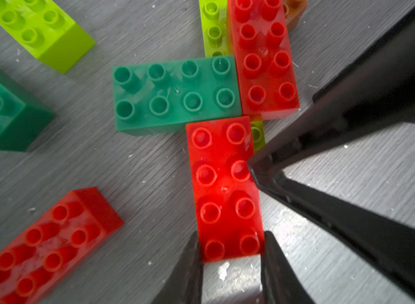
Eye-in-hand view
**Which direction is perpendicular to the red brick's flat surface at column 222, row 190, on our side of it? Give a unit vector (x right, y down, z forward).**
(-0.04, -0.07, -1.00)

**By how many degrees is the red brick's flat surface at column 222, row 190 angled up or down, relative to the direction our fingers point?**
up by 33°

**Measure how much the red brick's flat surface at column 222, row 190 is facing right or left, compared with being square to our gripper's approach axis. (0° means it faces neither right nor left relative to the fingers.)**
right by 6°

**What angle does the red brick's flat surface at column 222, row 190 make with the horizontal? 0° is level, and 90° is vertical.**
0°

